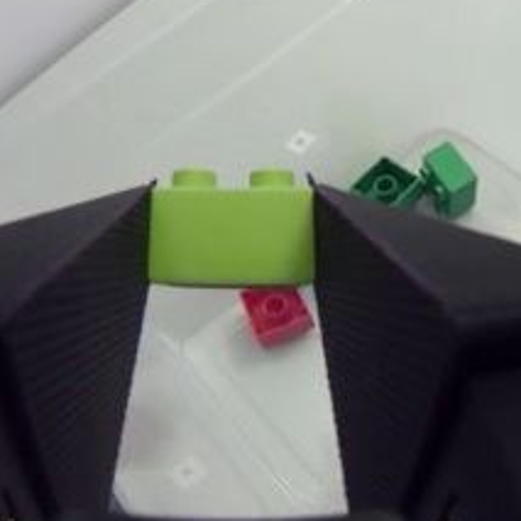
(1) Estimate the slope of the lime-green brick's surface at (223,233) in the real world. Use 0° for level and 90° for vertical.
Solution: 38 degrees
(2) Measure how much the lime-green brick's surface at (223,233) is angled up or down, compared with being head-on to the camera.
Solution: 5 degrees down
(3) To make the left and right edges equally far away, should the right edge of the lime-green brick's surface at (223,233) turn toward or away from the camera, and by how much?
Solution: 0 degrees
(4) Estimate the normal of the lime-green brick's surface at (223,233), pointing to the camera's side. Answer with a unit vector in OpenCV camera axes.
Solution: (0.07, 0.14, -0.99)
